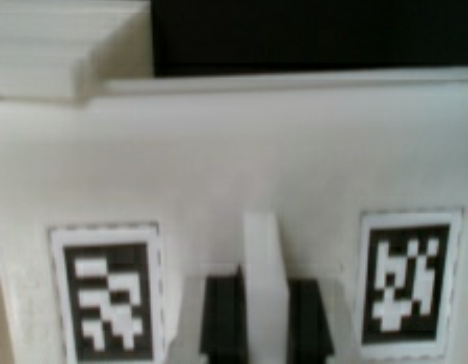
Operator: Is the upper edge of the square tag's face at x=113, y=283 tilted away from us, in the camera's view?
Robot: no
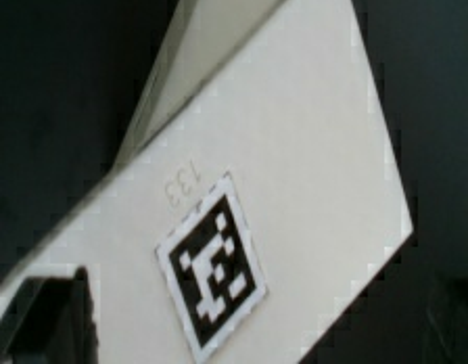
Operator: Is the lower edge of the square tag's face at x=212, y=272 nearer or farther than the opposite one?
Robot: farther
